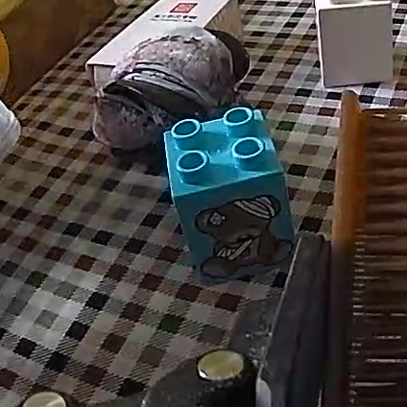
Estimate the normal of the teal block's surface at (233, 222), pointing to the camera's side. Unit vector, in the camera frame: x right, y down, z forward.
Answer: (0.12, 0.64, -0.76)
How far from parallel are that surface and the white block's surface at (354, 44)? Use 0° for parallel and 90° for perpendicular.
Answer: 11°
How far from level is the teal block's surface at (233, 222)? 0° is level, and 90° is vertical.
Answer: 89°
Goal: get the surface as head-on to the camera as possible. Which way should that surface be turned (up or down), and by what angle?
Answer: turn it 42° up
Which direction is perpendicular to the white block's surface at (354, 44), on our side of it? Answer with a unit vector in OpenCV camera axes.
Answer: (-0.06, 0.65, -0.76)
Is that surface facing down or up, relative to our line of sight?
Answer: down
